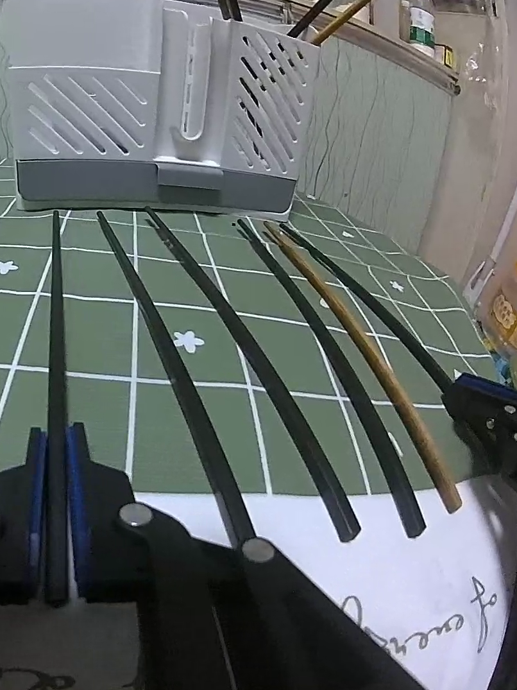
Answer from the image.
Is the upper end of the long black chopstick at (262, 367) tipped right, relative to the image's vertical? No
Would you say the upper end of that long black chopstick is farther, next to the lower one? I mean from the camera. Yes
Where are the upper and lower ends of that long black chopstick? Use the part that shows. (145, 209) and (353, 538)
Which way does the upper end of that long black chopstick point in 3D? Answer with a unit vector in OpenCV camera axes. [-0.48, -0.66, 0.58]
